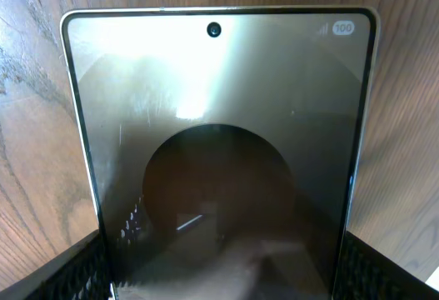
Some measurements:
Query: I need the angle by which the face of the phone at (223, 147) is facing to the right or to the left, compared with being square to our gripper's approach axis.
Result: To the right by 2 degrees
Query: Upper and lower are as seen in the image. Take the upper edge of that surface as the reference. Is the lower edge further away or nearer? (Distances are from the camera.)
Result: Further away
